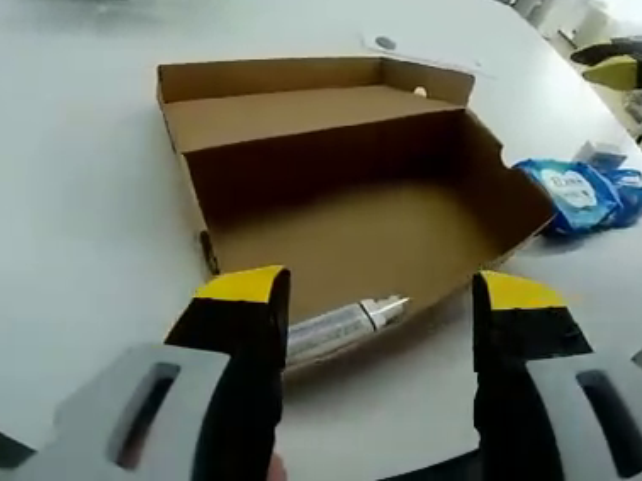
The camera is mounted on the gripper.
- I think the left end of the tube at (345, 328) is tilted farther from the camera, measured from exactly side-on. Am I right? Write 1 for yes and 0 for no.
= 0
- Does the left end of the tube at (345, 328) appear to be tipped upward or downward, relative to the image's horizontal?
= Down.
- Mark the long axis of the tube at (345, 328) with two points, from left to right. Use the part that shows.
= (279, 351) and (409, 299)
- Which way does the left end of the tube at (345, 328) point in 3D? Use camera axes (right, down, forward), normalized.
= [-0.88, 0.24, -0.41]
